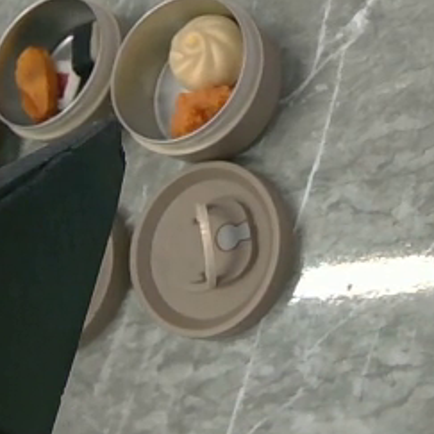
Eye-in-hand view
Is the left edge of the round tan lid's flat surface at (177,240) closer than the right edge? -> no
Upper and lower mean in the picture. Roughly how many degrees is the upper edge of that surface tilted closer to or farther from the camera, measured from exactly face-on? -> farther by 9 degrees
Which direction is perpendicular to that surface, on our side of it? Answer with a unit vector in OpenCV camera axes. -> x=-0.52, y=-0.15, z=-0.84
